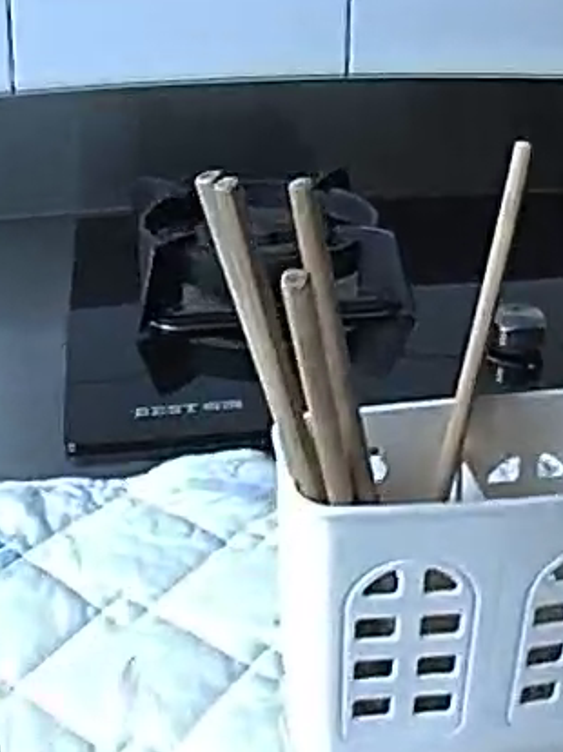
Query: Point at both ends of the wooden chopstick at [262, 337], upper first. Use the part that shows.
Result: [209, 171] and [317, 503]
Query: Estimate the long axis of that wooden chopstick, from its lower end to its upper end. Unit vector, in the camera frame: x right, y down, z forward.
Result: (-0.27, -0.83, -0.48)
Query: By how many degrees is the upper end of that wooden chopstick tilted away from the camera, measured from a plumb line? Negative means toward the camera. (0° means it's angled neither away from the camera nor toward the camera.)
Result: -2
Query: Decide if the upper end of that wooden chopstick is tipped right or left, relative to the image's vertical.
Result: Left.
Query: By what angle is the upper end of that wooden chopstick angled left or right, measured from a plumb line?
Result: 15° left.
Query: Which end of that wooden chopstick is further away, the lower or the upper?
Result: The lower end.
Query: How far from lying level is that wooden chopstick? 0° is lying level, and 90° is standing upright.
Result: 75°.
